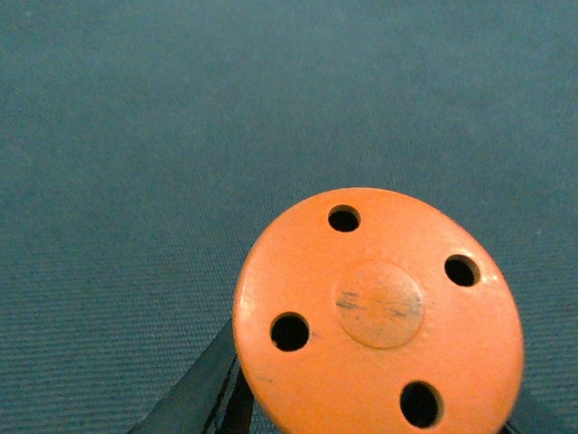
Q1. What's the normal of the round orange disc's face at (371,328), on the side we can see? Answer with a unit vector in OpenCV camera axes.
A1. x=-0.01, y=-0.38, z=-0.92

